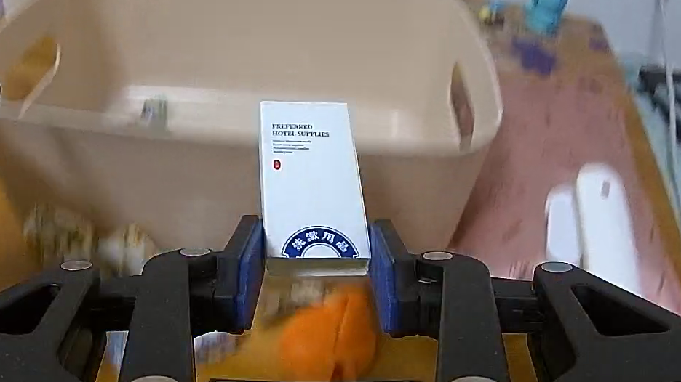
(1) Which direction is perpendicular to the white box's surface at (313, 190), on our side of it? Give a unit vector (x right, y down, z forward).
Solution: x=0.10, y=-0.55, z=-0.83
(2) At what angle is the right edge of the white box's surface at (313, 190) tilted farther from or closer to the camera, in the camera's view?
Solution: 4° farther from the camera.
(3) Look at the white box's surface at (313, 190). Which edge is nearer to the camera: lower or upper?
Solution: The lower edge.
